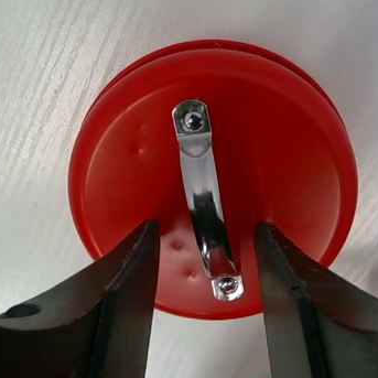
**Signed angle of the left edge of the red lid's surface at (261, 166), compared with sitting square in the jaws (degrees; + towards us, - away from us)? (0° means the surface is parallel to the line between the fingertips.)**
0

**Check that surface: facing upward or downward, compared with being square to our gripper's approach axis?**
Up.

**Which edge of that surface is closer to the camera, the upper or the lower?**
Upper.

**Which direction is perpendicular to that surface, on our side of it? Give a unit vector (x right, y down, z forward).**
(-0.06, 0.43, -0.90)

